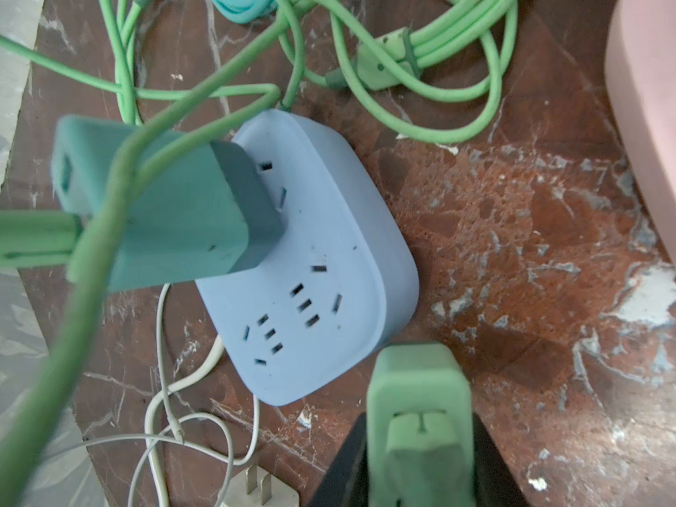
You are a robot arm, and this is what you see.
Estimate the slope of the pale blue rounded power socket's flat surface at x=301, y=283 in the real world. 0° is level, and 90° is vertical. 1 degree
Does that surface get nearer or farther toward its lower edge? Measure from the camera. farther
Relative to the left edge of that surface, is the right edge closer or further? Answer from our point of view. closer
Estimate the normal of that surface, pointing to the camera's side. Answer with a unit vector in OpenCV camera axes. (-0.63, 0.13, -0.76)
